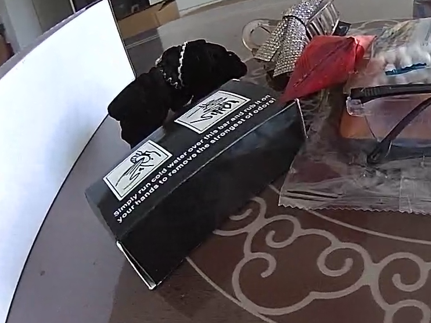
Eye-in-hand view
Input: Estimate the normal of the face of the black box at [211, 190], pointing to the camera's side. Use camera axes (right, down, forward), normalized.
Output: [0.50, 0.29, -0.82]
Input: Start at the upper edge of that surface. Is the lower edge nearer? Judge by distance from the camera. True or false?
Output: false
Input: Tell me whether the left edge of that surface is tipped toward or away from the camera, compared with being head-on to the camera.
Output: toward
